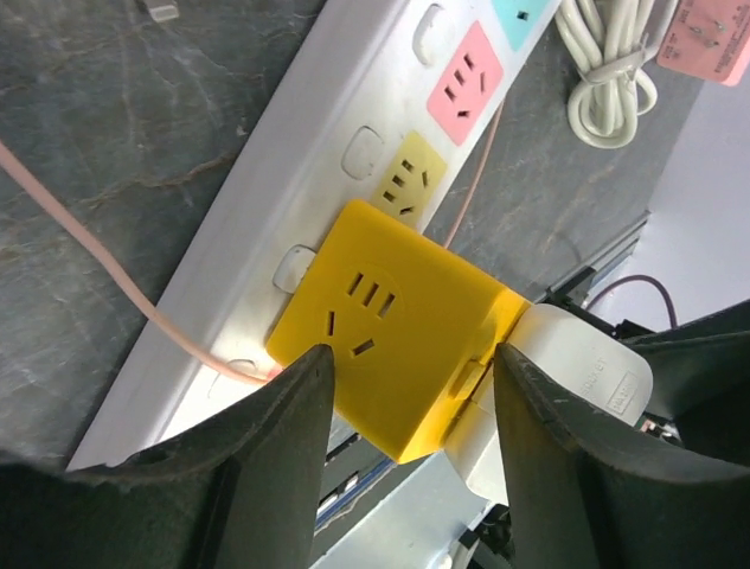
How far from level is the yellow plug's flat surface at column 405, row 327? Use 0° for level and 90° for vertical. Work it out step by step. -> Normal (right, down, forward): (-0.44, -0.12, -0.89)
Up: (0.71, 0.47, -0.52)
Result: 85 degrees
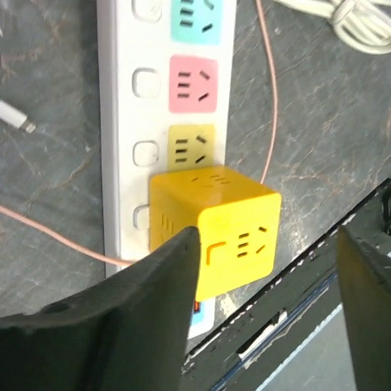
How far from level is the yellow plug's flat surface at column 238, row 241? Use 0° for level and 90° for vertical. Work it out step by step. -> Normal (right, down, forward): (0.51, 0.32, -0.80)
Up: (0.48, 0.32, -0.82)
Result: 2 degrees
